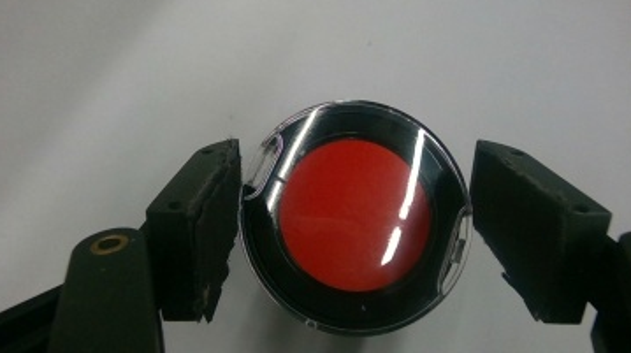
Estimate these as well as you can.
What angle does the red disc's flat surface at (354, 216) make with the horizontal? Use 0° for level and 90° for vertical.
5°
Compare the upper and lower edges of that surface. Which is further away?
Upper
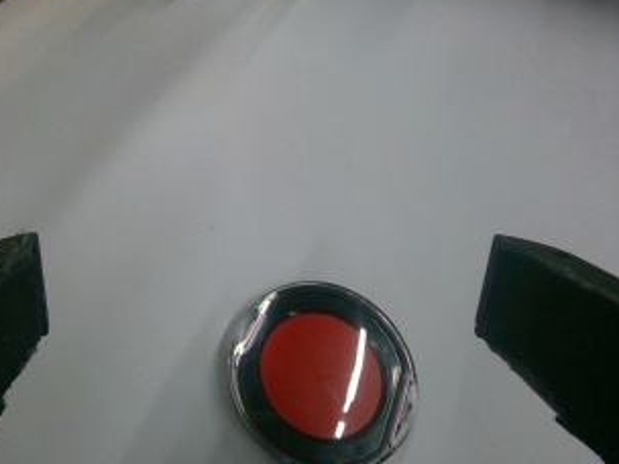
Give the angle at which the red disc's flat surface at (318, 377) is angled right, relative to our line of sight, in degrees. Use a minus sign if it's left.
17
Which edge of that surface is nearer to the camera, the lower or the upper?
Lower
